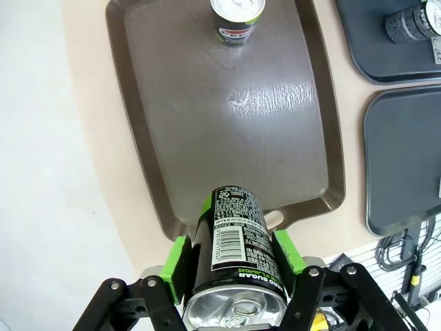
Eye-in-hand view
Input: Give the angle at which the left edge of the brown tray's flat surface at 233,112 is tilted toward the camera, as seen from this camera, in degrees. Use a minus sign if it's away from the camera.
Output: 3
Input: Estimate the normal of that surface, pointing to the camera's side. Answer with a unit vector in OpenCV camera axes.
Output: (0.00, 0.27, -0.96)
